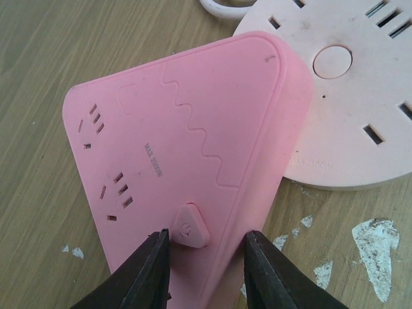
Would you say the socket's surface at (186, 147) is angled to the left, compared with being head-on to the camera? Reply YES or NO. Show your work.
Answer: Normal (right, down, forward): x=-0.56, y=-0.08, z=-0.82
Result: YES
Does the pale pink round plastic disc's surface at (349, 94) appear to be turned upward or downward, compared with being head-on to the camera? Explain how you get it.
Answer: Normal (right, down, forward): x=-0.43, y=-0.20, z=-0.88
Result: up
